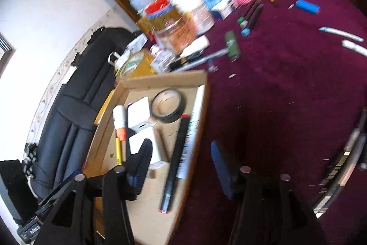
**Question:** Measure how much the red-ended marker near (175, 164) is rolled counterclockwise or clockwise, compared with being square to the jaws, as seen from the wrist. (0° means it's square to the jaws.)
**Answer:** clockwise by 16°

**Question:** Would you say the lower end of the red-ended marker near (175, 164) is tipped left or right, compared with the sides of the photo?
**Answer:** left

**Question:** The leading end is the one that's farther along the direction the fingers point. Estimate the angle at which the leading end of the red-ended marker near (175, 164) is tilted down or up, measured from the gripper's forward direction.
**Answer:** up by 47°

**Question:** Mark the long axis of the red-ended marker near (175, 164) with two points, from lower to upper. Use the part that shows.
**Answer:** (163, 212) and (186, 114)

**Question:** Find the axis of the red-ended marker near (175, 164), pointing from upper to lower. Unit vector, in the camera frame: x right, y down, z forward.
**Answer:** [-0.20, 0.91, -0.36]

